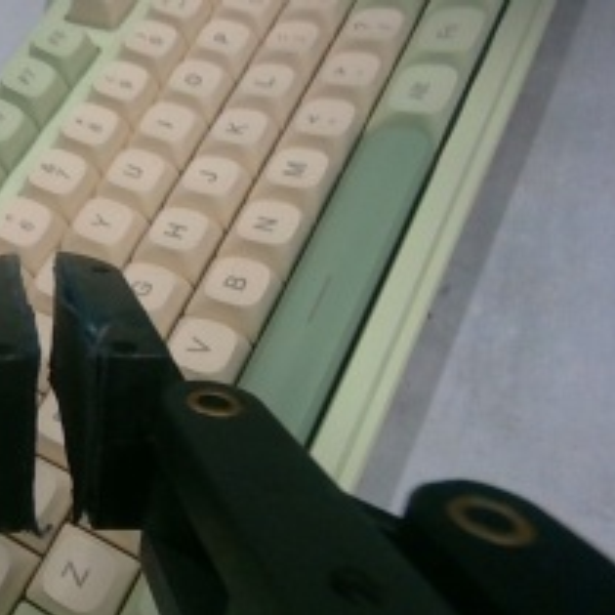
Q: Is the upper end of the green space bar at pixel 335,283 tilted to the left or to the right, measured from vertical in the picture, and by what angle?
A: right by 25°
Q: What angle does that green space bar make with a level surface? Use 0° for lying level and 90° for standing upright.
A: 0°
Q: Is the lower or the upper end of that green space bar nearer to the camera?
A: lower
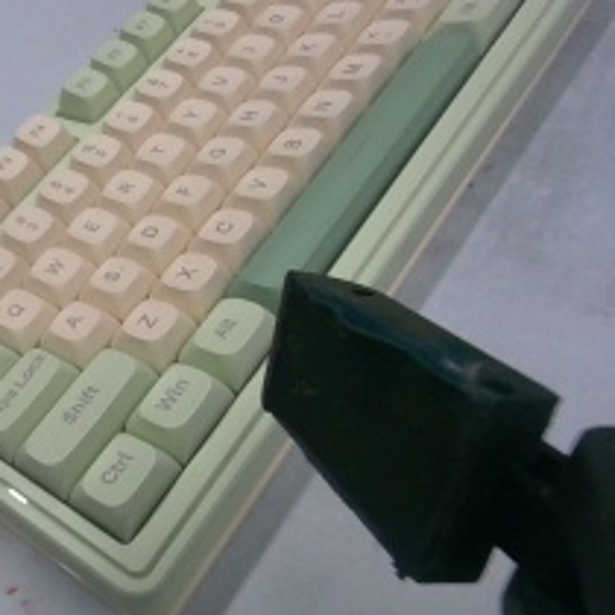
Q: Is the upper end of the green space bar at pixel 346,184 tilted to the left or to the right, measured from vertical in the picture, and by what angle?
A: right by 39°
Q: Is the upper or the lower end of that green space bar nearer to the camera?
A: lower
